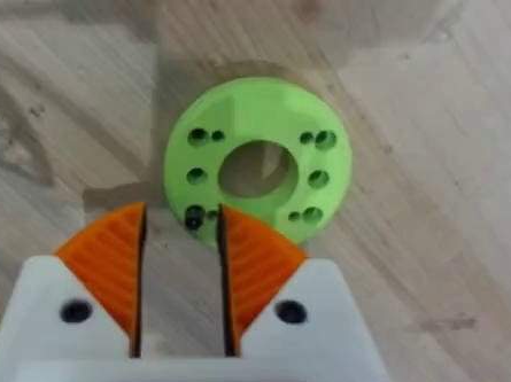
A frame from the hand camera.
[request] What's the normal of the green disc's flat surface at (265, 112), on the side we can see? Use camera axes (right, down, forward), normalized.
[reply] (0.17, 0.43, -0.89)
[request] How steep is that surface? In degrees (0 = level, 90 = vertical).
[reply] 2°
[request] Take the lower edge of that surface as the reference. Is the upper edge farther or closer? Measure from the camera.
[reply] closer
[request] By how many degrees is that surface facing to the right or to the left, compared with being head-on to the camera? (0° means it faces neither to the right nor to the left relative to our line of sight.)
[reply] 11° right
